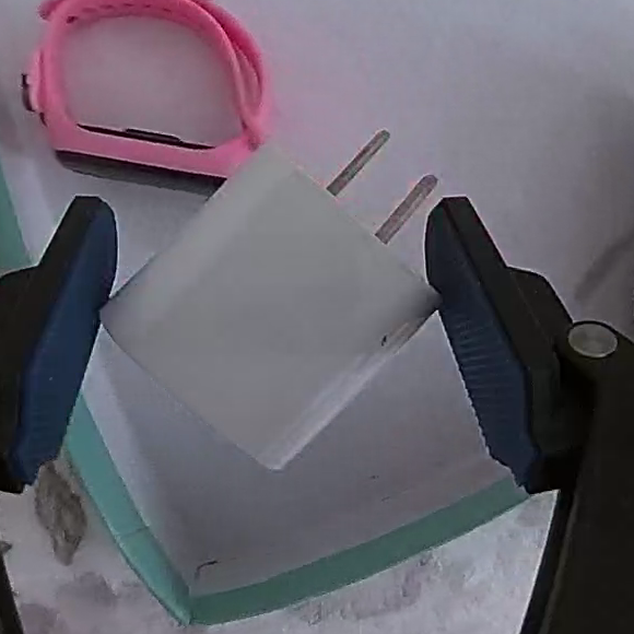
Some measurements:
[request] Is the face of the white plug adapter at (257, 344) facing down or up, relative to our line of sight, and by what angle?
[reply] Down by 23 degrees.
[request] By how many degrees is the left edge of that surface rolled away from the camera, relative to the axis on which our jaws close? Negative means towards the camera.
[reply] 7
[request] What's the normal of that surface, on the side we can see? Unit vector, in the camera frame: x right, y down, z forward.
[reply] [-0.03, 0.34, -0.94]
